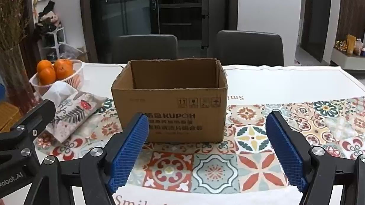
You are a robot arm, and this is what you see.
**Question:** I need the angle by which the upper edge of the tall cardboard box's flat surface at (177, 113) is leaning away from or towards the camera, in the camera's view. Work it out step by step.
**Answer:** Normal (right, down, forward): (-0.05, 0.57, -0.82)
Result: 38 deg towards.

